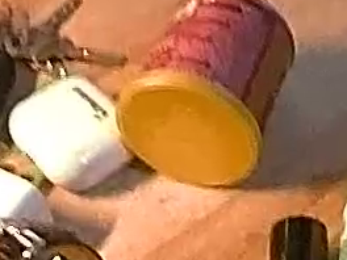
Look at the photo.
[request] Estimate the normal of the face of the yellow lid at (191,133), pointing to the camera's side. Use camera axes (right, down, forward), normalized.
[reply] x=-0.35, y=0.67, z=-0.65
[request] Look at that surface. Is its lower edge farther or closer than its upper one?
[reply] farther
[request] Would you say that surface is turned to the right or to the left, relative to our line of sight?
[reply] to the left
